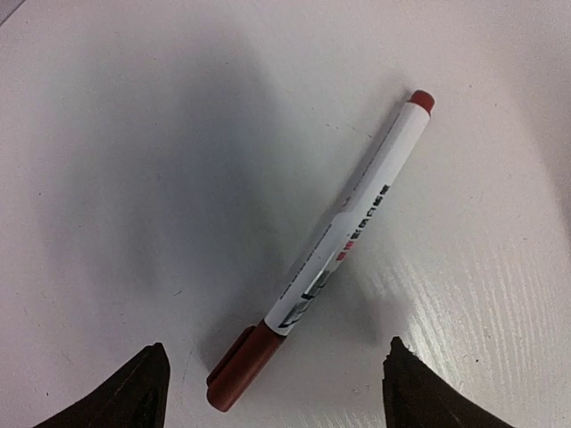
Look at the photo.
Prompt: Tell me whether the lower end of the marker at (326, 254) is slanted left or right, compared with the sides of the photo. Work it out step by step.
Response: Ends: lower (211, 404); upper (427, 93)
Result: Left

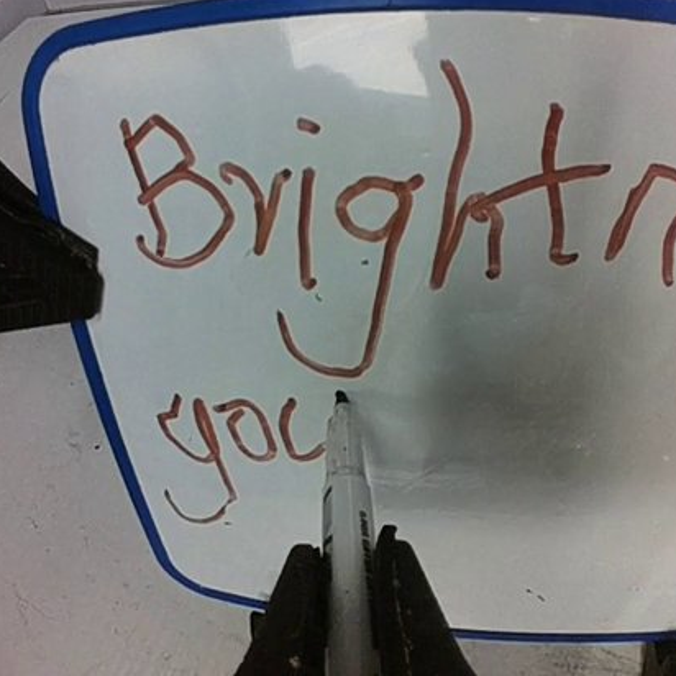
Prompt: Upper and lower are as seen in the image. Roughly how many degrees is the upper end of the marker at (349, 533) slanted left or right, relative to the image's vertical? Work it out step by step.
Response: Ends: upper (344, 391); lower (353, 675)
Result: Left by 2°

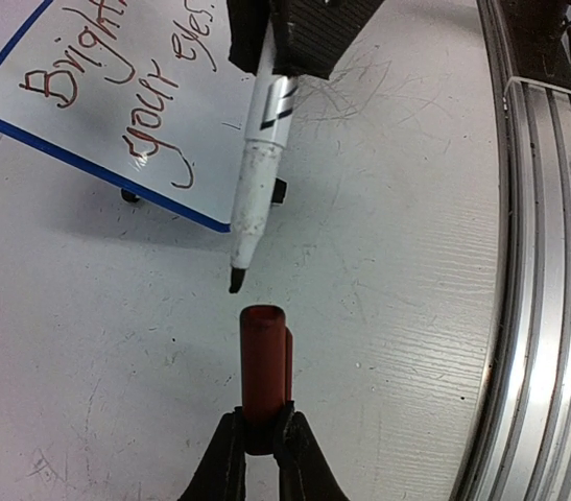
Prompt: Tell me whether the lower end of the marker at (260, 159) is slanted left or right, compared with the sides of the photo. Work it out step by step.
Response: Ends: lower (237, 293); upper (285, 25)
Result: Left

